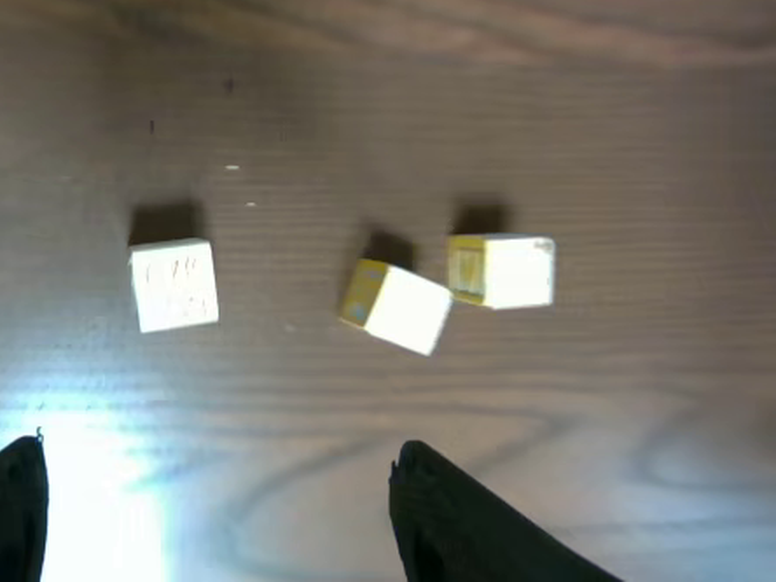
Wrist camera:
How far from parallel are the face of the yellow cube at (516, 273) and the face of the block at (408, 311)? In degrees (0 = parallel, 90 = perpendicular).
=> 3 deg
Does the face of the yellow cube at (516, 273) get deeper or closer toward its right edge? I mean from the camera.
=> deeper
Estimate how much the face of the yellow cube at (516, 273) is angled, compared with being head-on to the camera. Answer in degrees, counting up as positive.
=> -8
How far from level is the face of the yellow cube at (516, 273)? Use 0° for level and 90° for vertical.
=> 0 deg
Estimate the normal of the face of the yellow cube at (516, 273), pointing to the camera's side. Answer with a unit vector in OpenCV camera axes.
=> [0.47, 0.14, -0.87]
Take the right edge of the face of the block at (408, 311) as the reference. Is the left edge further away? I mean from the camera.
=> no
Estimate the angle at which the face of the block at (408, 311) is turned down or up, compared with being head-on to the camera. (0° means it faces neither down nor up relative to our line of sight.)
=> 15 deg down
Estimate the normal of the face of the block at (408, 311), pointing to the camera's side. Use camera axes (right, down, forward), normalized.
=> [0.46, 0.19, -0.87]
